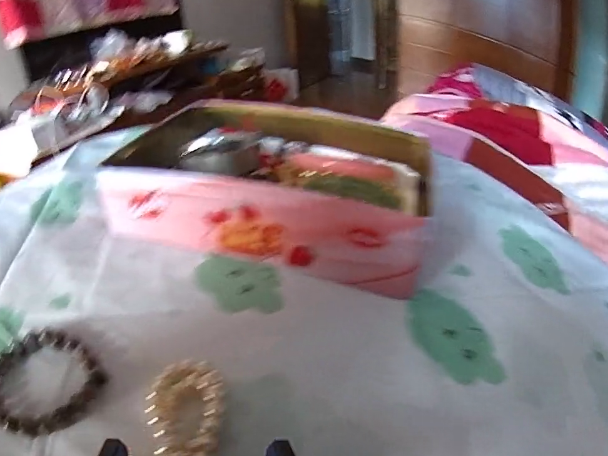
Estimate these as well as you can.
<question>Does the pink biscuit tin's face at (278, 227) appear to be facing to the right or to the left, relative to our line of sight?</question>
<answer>To the left</answer>
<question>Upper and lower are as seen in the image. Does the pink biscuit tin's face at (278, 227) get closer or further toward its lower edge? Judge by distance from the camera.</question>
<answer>Further</answer>
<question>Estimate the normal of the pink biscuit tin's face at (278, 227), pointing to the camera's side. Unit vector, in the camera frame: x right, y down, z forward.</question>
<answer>[-0.25, 0.46, -0.85]</answer>
